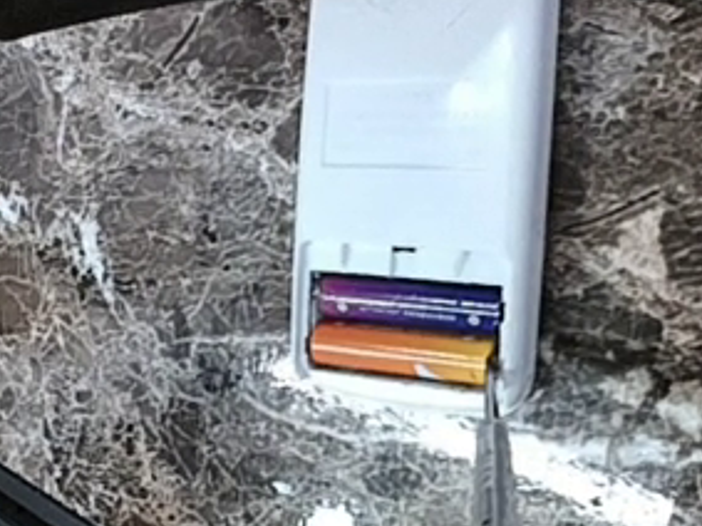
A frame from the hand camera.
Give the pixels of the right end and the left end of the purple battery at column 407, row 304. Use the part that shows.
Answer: column 500, row 314 and column 315, row 295
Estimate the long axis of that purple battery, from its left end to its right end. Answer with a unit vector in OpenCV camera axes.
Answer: x=0.88, y=0.07, z=-0.48
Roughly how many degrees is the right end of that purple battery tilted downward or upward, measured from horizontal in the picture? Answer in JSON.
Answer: {"direction": "down", "degrees": 6}
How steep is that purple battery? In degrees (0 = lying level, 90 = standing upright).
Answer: 1°
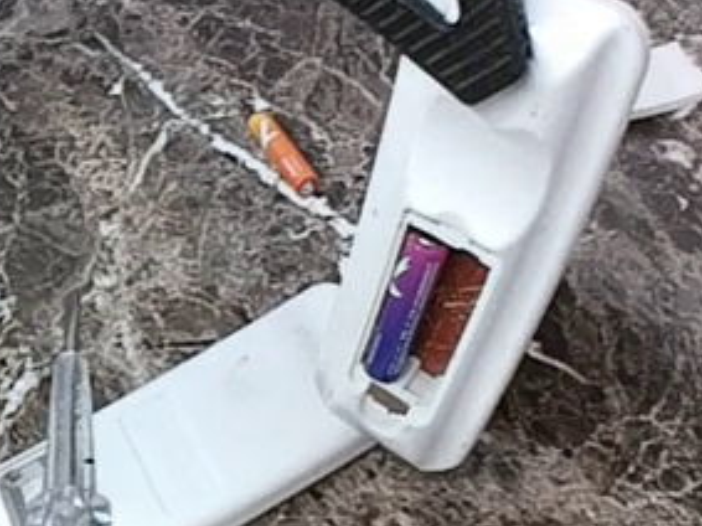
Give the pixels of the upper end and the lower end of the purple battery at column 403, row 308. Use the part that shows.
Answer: column 429, row 237 and column 376, row 380
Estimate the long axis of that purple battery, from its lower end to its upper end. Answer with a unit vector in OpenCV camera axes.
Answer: x=0.25, y=-0.79, z=-0.55
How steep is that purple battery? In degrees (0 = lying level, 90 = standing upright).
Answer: 61°
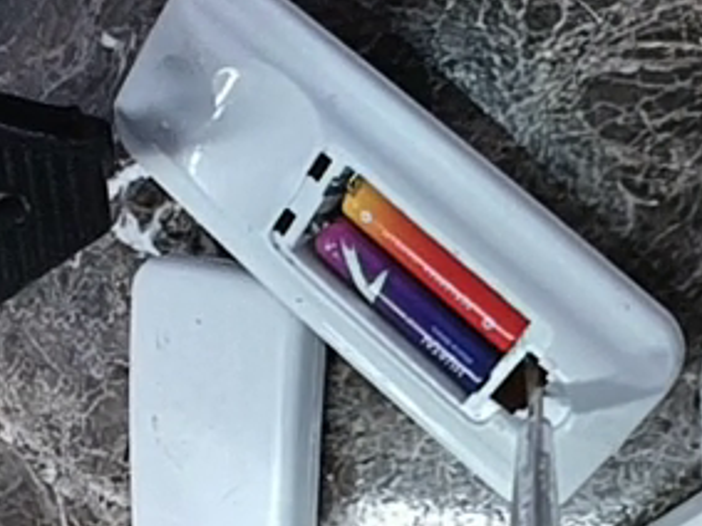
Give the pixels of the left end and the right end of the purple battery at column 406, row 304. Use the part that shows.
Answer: column 323, row 229 and column 489, row 378
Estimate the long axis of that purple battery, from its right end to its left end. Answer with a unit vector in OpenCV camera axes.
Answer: x=-0.71, y=-0.65, z=0.27
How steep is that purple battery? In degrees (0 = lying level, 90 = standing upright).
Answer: 6°
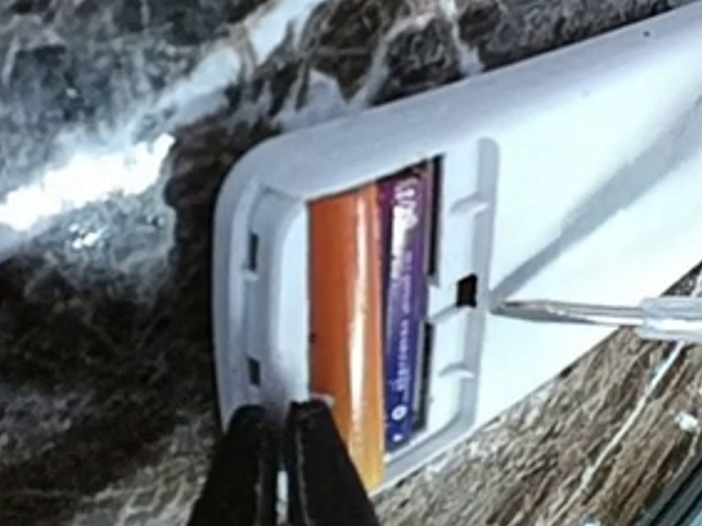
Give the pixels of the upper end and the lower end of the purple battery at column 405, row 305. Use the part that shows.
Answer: column 409, row 162 and column 399, row 448
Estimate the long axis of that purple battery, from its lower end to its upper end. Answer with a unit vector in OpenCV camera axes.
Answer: x=-0.01, y=-0.87, z=-0.49
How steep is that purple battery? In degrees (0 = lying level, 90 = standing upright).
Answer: 0°
